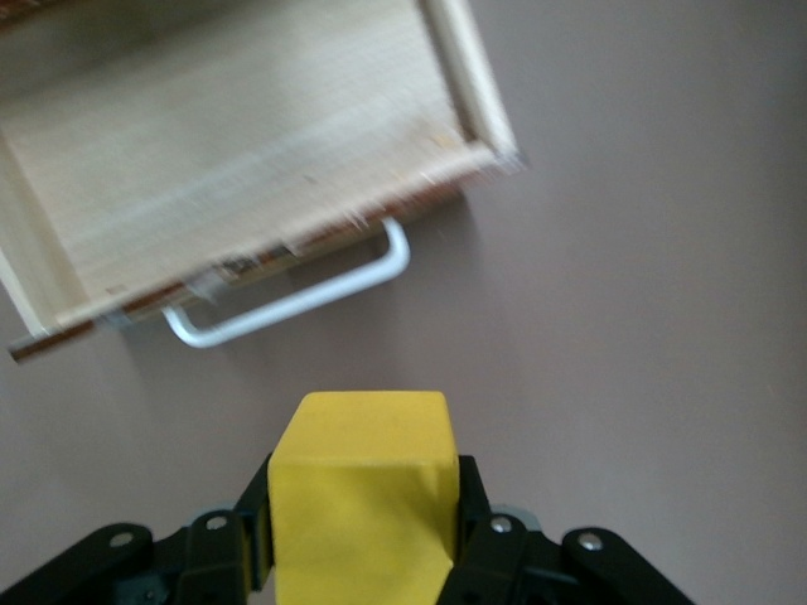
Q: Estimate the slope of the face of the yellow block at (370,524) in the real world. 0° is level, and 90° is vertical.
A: 2 degrees
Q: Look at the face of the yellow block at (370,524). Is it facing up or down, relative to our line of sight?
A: down
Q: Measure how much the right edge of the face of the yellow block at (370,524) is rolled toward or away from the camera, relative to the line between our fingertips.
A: toward by 2 degrees
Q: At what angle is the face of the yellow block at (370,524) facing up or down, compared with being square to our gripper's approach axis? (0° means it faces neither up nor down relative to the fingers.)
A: down by 1 degree
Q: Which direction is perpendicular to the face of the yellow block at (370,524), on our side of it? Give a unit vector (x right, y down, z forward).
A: (-0.03, 0.13, -0.99)
